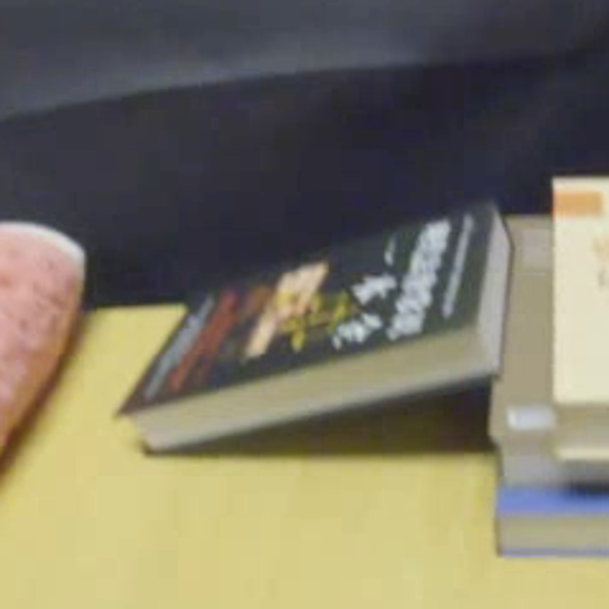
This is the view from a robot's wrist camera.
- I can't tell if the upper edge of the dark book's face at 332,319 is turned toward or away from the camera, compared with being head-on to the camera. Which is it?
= Away.
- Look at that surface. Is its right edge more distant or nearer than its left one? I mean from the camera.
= Nearer.
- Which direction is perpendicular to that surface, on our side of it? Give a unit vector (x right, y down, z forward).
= x=-0.48, y=-0.78, z=-0.40
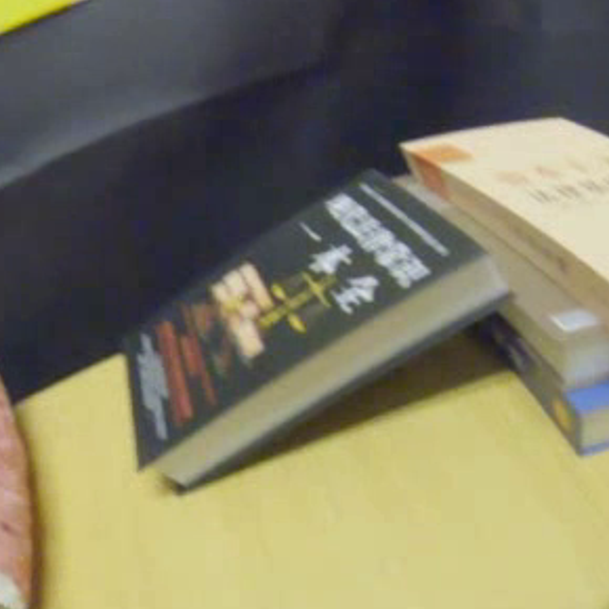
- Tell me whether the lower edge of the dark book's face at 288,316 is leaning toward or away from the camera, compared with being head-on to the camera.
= Toward.
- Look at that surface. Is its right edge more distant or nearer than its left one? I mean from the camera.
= Nearer.
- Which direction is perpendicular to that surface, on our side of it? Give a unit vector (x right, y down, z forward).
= x=-0.57, y=-0.61, z=-0.55
